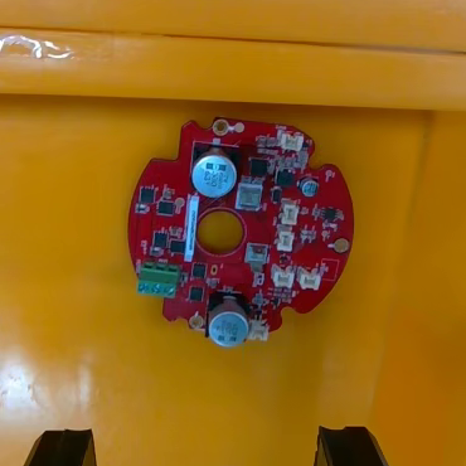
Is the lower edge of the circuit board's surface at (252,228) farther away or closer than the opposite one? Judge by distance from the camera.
farther away
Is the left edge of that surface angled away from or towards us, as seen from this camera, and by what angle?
6° towards
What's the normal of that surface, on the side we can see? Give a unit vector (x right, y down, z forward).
x=0.07, y=0.36, z=-0.93
